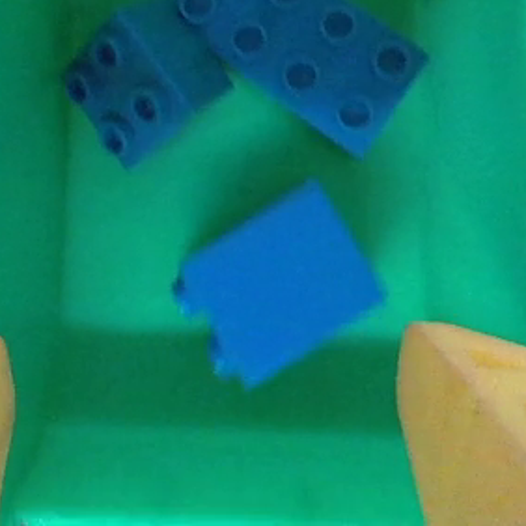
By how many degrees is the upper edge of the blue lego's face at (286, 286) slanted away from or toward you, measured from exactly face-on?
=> toward by 8 deg
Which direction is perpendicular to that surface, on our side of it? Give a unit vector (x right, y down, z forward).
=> (0.01, 0.12, -0.99)
